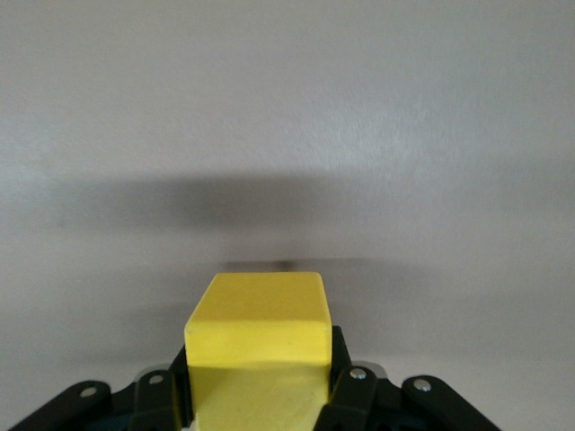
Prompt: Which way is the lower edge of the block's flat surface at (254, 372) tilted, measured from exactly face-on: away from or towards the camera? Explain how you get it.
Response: Normal (right, down, forward): [-0.01, 0.13, -0.99]
Result: Away from the camera.

